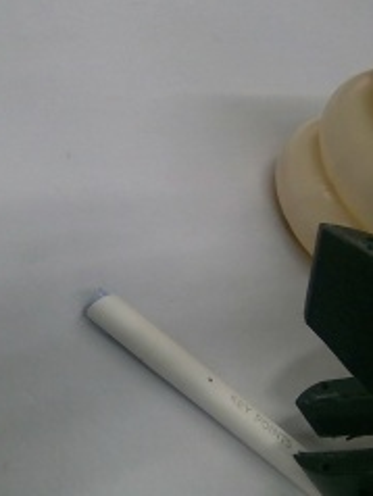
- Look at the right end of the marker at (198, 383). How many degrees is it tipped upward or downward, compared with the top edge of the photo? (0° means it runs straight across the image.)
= Down by 39 deg
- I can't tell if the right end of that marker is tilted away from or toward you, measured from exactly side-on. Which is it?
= Away
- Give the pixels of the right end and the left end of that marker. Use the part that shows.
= (324, 485) and (94, 298)
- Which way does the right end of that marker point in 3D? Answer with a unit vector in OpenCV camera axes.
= x=0.77, y=0.63, z=0.09
